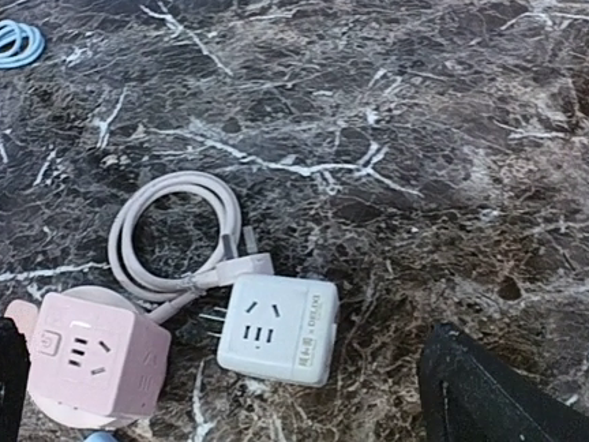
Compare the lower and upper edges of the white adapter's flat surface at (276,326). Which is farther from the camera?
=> Upper.
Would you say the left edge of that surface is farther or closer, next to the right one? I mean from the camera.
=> Farther.
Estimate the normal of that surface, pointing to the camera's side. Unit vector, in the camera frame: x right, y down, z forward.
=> x=-0.14, y=-0.40, z=-0.90
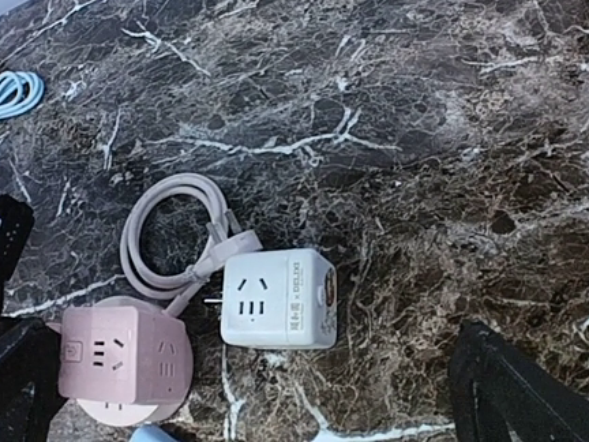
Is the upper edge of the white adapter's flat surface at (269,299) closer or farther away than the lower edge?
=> Farther away.
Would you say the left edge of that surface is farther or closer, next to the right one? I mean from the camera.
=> Farther.
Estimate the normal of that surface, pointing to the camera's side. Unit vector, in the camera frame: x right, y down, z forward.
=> x=-0.34, y=-0.32, z=-0.88
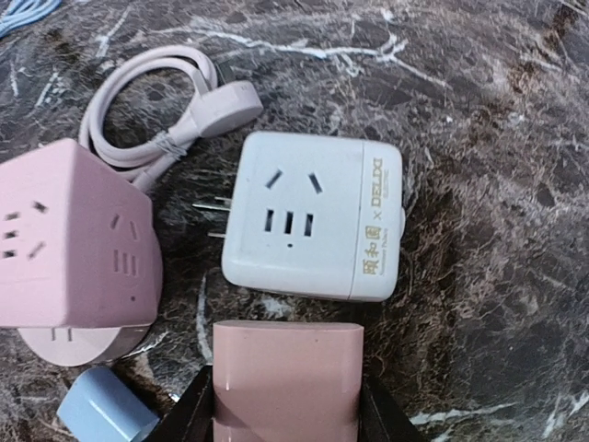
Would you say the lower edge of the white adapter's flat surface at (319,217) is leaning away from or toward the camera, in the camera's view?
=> Toward.
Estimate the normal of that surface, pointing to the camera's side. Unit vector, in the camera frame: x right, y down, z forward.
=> x=-0.08, y=-0.27, z=-0.96
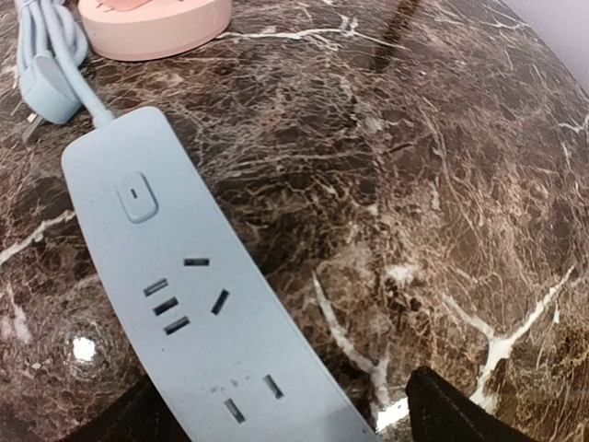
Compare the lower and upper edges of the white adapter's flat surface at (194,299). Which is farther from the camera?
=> Upper.
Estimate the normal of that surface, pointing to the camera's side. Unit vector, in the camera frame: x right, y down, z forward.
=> x=0.18, y=-0.40, z=-0.90
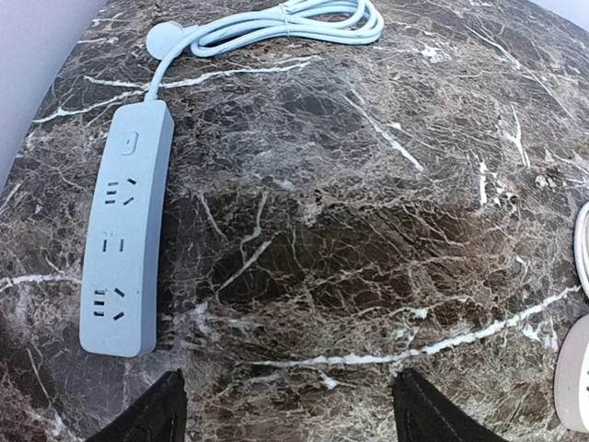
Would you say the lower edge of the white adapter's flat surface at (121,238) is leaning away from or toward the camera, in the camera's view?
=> Toward.
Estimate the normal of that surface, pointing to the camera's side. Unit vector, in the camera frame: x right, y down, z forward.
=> x=0.02, y=-0.33, z=-0.95
